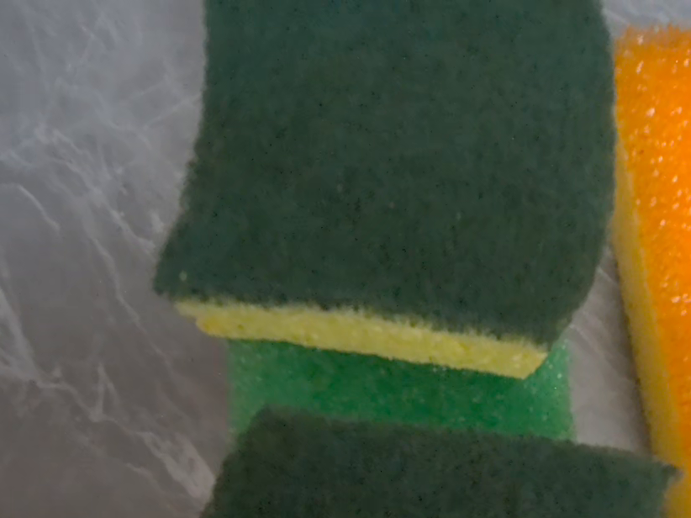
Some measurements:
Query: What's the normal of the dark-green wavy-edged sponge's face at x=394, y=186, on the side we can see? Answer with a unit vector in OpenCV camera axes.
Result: x=-0.01, y=-0.41, z=-0.91
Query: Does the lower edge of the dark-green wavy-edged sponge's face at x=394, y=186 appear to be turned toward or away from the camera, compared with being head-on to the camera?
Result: toward the camera
